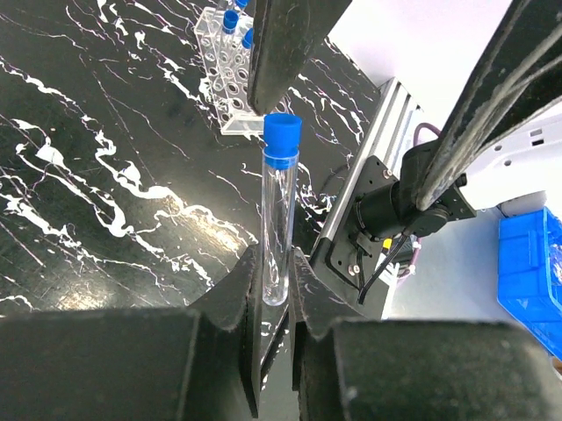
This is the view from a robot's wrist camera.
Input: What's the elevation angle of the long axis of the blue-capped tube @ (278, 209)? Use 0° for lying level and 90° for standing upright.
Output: 49 degrees.
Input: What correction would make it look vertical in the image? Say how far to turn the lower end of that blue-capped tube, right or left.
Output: Turn it 2 degrees right.
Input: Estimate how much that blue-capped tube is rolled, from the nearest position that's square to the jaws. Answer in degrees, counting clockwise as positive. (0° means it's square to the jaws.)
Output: 1
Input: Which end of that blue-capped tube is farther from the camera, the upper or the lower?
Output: Lower.
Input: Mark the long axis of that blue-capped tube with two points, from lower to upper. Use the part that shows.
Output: (275, 305) and (281, 113)
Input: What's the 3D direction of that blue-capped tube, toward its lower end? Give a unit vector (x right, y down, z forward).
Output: (-0.03, 0.74, 0.68)
